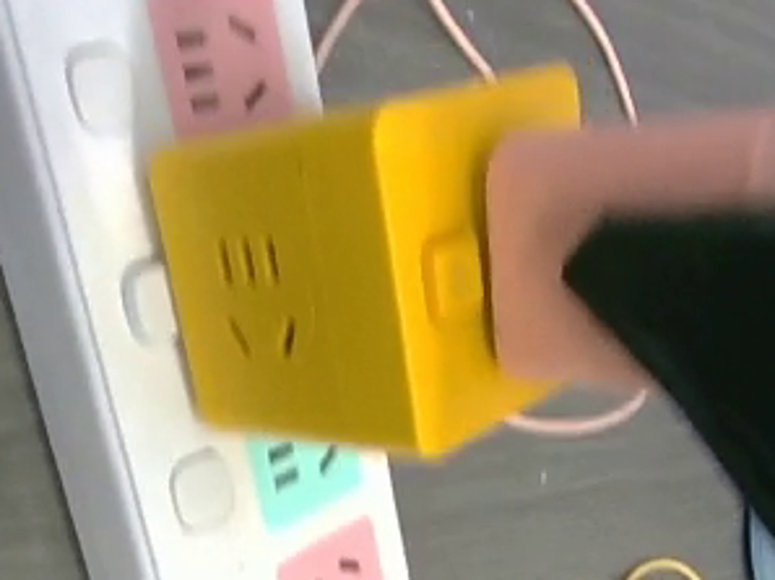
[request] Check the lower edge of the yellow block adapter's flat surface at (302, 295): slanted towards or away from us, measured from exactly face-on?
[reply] Away
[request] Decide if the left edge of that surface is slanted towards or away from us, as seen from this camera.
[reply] Away
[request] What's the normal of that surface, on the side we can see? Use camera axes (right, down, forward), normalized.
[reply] (-0.62, 0.22, -0.76)
